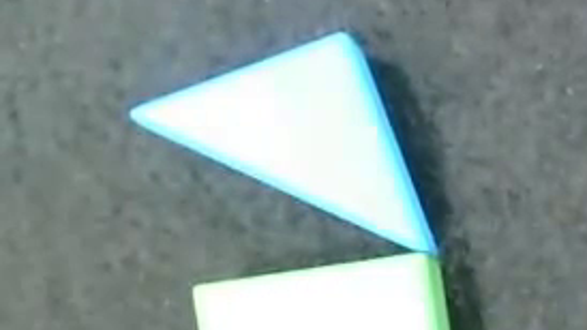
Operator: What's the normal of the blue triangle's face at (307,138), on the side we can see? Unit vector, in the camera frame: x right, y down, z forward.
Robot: x=-0.34, y=-0.17, z=-0.92
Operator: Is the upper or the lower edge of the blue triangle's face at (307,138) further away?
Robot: The upper edge.
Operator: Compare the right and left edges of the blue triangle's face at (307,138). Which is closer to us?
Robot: The right edge.
